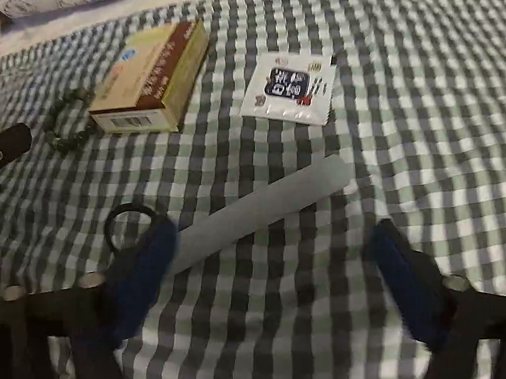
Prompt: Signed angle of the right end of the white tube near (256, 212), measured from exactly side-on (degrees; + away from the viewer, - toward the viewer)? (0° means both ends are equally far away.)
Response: 5

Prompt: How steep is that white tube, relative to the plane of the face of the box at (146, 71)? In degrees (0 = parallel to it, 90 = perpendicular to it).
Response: 4 degrees

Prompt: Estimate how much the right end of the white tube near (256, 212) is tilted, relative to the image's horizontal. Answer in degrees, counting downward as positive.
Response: -28

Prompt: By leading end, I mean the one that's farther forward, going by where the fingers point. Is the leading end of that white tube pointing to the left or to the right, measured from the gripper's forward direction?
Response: right

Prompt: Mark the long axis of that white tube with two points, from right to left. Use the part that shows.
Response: (348, 161) and (162, 259)

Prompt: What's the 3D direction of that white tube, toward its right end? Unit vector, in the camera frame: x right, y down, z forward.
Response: (0.88, -0.46, 0.11)

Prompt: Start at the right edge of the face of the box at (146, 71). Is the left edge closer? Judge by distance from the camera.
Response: no

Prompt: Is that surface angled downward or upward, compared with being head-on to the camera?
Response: up

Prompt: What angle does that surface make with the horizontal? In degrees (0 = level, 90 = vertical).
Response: 2 degrees

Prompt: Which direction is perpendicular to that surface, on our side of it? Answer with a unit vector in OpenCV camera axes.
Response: (-0.20, -0.43, -0.88)

